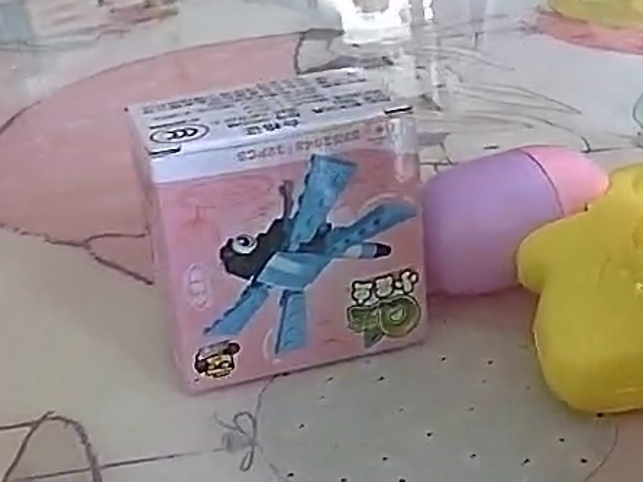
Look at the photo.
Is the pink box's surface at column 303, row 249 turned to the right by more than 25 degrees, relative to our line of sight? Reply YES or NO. NO
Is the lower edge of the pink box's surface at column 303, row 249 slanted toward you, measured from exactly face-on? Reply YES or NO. NO
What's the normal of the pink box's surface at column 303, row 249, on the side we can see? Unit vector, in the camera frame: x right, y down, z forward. (0.25, 0.34, -0.91)
